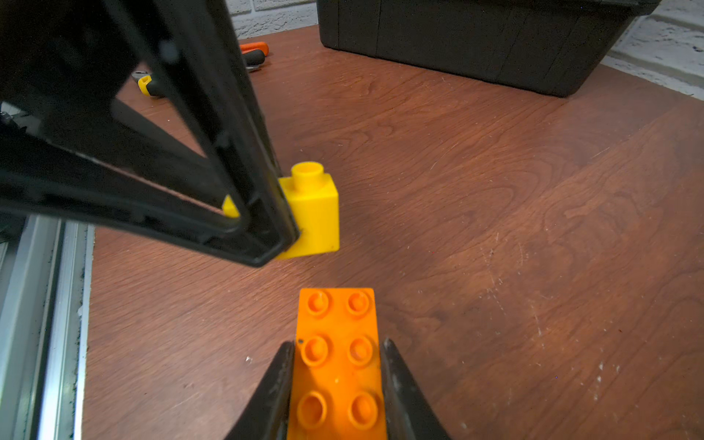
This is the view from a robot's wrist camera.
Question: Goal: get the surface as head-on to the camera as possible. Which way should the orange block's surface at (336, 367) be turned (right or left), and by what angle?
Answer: 0°.

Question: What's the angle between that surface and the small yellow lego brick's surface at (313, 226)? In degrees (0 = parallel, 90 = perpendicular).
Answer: 66°.

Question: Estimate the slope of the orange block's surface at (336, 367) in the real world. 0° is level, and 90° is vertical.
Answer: 2°.

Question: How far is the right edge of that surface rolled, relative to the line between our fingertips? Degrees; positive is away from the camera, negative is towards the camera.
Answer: 1

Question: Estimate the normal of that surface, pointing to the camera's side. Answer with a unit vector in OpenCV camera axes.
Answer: x=0.06, y=-0.60, z=-0.80

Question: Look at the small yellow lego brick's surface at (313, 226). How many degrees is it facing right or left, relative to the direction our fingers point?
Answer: Right by 15°.

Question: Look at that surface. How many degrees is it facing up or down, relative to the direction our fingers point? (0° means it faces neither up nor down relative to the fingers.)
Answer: Down by 1°.

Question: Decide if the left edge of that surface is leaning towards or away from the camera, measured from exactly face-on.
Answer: Towards the camera.

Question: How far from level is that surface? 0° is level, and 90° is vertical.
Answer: 68°.

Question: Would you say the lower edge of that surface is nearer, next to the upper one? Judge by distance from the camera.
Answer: No.

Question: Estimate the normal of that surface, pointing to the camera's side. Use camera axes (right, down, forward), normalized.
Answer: x=0.28, y=0.47, z=-0.84

